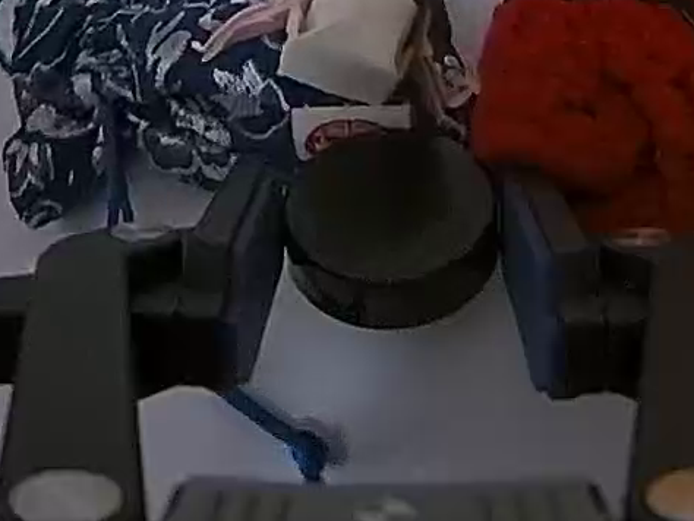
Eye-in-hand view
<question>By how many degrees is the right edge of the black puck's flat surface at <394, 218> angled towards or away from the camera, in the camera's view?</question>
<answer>towards by 6 degrees</answer>
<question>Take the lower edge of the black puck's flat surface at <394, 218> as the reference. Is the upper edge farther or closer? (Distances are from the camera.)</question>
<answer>farther</answer>
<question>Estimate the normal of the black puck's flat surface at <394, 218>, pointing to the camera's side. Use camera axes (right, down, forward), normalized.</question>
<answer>(-0.11, -0.63, -0.77)</answer>
